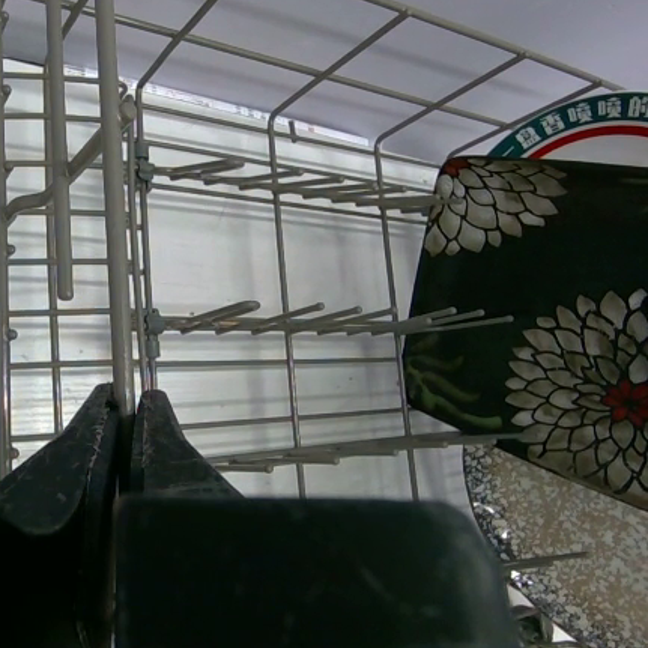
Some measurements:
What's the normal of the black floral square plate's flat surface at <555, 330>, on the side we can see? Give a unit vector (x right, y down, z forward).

[-0.61, 0.16, -0.78]

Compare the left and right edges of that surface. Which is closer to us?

Right.

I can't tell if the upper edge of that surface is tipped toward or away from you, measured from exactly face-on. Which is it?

Toward.

